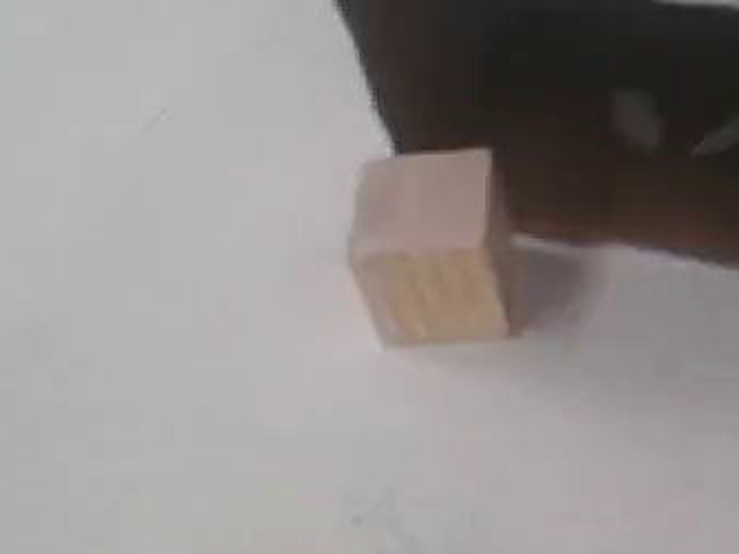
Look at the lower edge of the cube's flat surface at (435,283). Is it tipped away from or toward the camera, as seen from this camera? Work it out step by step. Normal (right, down, forward): (-0.13, 0.73, -0.67)
Result: away from the camera
